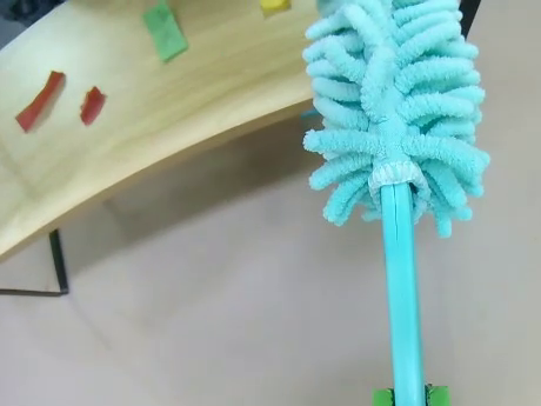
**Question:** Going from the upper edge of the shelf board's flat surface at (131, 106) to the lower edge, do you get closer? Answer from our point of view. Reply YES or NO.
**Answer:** YES

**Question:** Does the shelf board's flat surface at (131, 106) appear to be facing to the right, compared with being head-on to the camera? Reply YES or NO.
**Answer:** NO

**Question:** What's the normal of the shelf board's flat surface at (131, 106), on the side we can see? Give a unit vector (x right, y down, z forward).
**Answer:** (-0.21, -0.23, -0.95)

